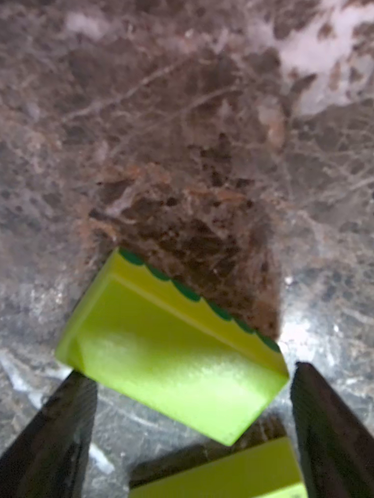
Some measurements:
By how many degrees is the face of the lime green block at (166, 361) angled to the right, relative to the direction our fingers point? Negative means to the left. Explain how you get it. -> Normal (right, down, forward): x=0.05, y=0.41, z=-0.91
Fingers: x=0.01, y=-0.58, z=0.81
Result: 4
